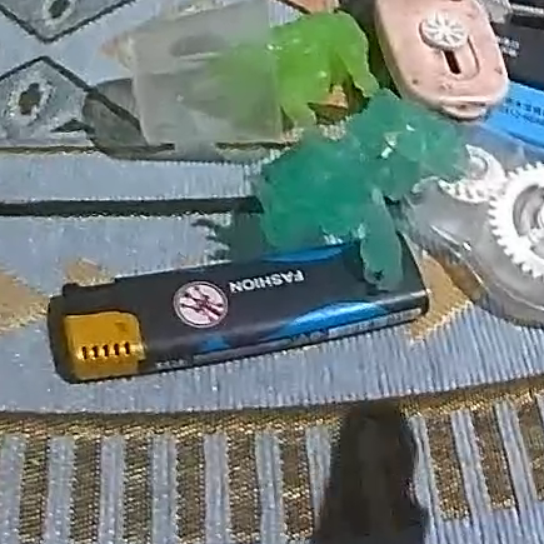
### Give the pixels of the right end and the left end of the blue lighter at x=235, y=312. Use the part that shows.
x=421, y=277 and x=47, y=336

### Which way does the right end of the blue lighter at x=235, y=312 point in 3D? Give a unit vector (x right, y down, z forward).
[0.97, -0.16, 0.17]

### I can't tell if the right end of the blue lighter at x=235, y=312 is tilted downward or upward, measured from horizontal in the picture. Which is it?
up

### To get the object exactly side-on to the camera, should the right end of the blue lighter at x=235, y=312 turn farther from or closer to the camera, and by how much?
turn it 7° closer to the camera

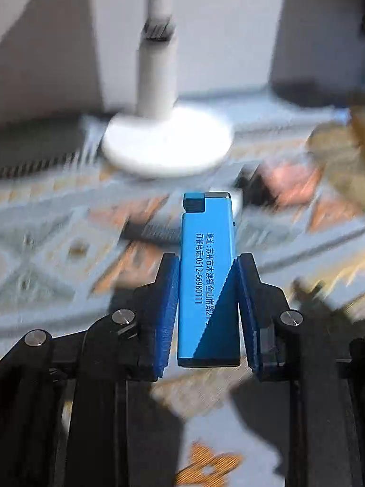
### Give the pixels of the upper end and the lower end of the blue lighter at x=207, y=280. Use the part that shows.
x=203, y=191 and x=210, y=367

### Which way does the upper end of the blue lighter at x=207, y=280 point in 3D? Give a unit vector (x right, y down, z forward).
[0.01, -0.89, 0.47]

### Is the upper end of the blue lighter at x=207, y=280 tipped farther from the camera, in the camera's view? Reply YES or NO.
YES

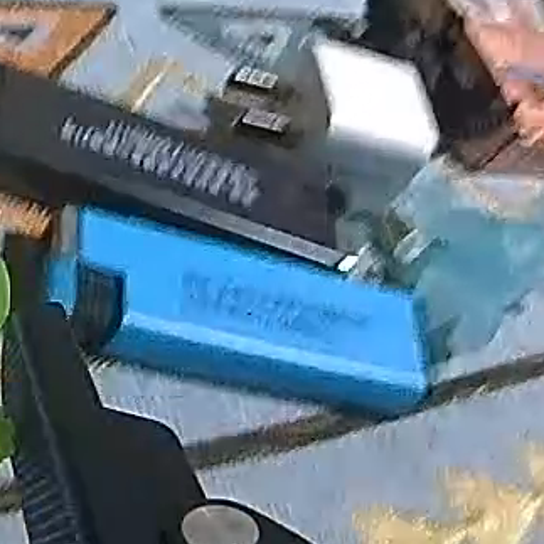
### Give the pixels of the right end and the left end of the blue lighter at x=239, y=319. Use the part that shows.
x=433, y=369 and x=45, y=264

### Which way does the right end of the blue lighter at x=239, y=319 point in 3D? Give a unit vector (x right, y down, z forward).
[0.86, 0.26, 0.43]

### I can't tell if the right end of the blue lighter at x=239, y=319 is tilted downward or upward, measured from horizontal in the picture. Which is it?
down

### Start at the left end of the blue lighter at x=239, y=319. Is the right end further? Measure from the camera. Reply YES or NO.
YES

